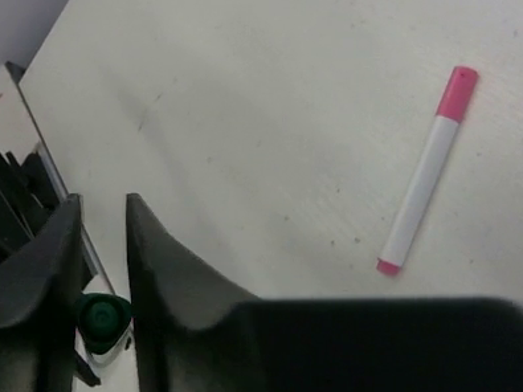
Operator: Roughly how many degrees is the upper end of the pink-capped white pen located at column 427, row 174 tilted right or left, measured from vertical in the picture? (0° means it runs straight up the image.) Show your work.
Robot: Ends: upper column 469, row 67; lower column 386, row 275
Result: 22 deg right.
